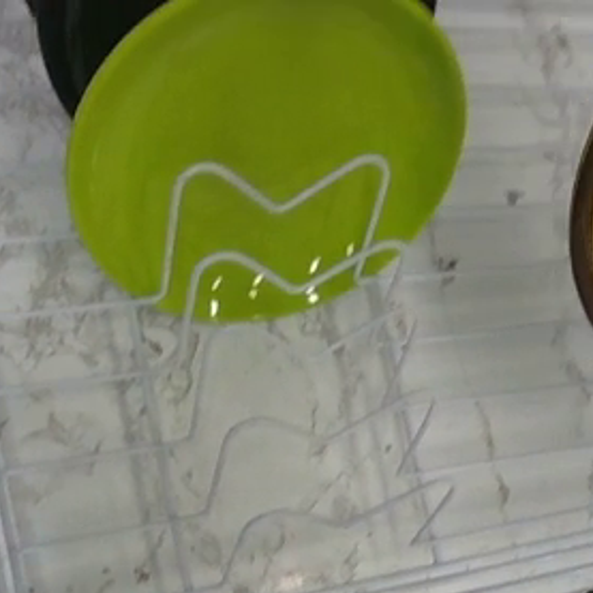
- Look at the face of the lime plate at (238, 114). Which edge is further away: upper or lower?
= The lower edge.
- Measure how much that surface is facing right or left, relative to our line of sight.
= Right by 18°.
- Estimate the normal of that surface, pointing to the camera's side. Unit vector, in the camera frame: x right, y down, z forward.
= x=0.32, y=0.62, z=-0.71
